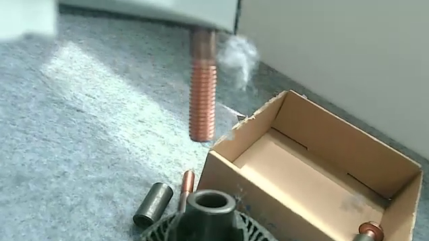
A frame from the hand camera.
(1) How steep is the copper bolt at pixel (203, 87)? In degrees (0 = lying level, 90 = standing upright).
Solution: 50 deg.
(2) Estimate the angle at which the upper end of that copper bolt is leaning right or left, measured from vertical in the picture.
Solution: 1 deg right.
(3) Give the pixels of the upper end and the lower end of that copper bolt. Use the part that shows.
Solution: (204, 28) and (201, 141)
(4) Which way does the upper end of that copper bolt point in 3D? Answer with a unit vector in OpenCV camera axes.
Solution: [0.03, -1.00, 0.05]
